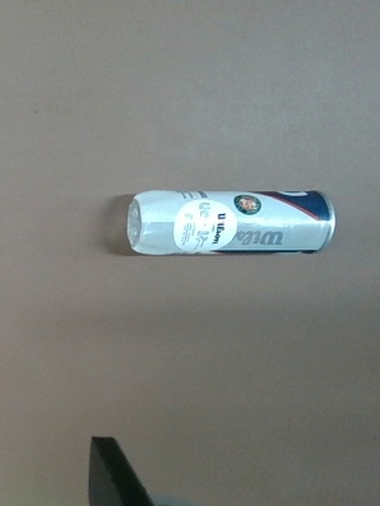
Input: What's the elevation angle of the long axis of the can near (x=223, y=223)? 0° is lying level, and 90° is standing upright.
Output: 0 degrees
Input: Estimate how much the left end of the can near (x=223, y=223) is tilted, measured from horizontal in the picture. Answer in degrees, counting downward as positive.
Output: 1
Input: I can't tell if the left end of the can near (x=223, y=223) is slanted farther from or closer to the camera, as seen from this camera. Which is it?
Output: Closer to the camera
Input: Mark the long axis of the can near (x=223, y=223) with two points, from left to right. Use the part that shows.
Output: (x=127, y=225) and (x=335, y=221)
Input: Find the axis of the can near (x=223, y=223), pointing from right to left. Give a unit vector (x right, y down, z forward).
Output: x=-0.93, y=0.01, z=-0.37
